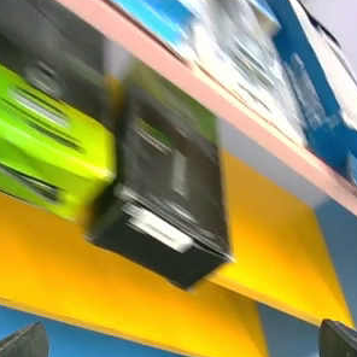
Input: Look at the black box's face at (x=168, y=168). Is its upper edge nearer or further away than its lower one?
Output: further away
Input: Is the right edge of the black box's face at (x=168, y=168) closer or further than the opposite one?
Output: further
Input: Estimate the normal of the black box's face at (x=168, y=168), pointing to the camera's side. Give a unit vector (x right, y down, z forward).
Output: (0.65, -0.58, -0.48)
